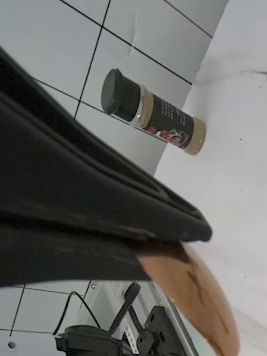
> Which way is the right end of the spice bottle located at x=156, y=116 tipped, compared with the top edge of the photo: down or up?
Down.
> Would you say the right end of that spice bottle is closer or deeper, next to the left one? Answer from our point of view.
Deeper.
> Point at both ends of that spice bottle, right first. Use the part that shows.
x=203, y=142 and x=102, y=87
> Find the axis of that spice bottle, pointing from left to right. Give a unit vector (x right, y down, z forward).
[0.90, 0.29, 0.32]
